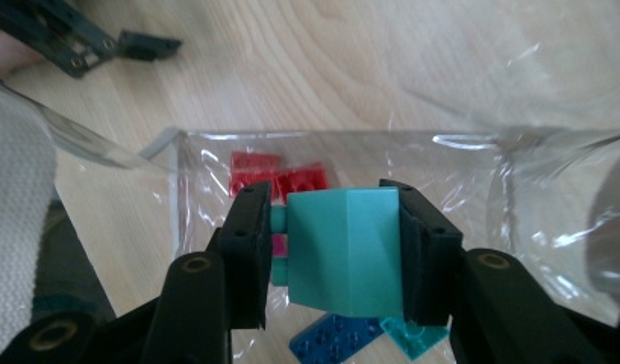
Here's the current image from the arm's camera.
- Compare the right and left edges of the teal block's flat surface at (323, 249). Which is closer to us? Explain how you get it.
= Normal (right, down, forward): x=-0.57, y=-0.05, z=-0.82
Result: right
